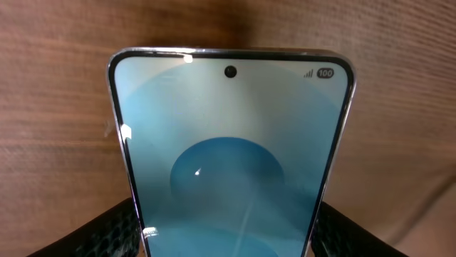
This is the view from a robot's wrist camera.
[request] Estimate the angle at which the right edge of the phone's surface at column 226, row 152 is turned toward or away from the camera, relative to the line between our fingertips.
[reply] 1° away
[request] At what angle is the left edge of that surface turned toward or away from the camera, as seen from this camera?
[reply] 1° toward
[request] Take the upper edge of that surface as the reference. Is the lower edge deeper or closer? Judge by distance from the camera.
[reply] deeper
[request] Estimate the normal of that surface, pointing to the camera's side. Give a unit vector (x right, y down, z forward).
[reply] [0.02, 0.43, -0.90]
